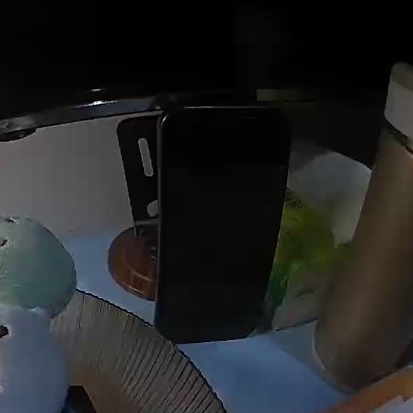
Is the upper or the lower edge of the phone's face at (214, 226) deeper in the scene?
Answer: Lower.
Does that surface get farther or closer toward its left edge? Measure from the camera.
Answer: Closer.
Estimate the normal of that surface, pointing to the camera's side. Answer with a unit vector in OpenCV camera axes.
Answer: x=0.27, y=0.47, z=-0.84
